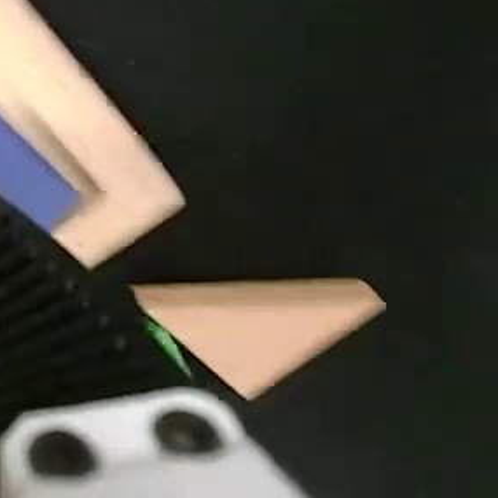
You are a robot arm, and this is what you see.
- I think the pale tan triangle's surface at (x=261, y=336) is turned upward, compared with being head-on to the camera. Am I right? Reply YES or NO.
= NO
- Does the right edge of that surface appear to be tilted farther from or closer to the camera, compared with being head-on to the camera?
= Farther
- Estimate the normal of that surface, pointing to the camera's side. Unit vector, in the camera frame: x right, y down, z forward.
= x=0.28, y=0.59, z=-0.76
